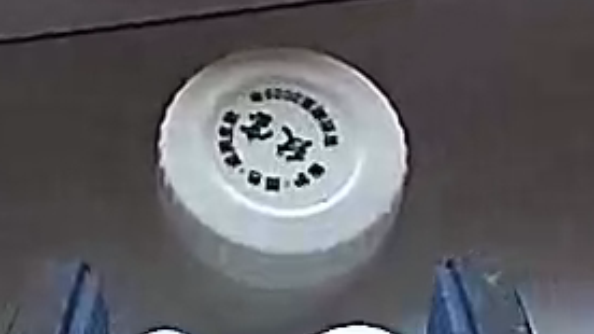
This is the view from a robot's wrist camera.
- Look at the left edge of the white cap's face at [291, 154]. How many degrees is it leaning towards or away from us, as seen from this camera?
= towards by 6 degrees
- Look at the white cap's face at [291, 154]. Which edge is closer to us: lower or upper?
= lower
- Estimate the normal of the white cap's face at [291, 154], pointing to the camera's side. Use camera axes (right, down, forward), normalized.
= [0.09, -0.49, -0.87]
